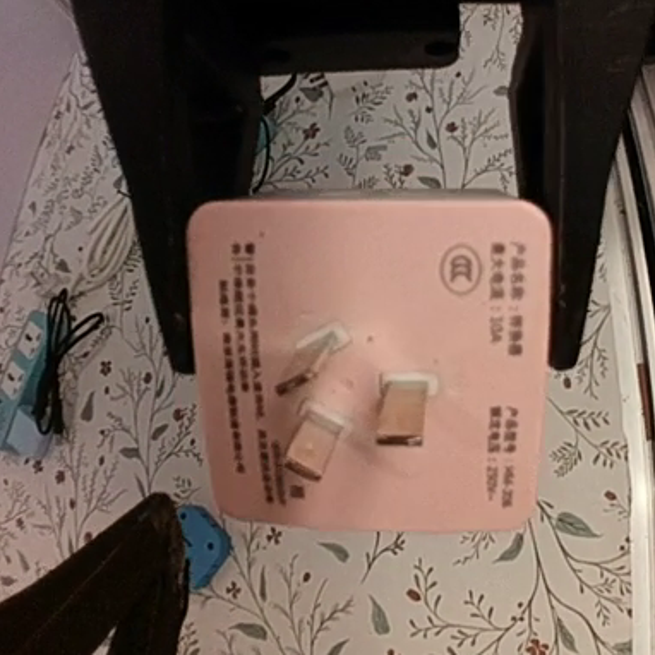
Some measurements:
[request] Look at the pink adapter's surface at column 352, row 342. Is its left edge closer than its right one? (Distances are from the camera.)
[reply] nope
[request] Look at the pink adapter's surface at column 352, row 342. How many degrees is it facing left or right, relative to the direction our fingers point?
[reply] 2 degrees left
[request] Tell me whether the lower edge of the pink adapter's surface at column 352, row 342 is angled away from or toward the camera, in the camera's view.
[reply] away
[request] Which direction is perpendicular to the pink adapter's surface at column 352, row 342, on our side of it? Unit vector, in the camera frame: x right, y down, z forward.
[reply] [-0.20, 0.24, -0.95]
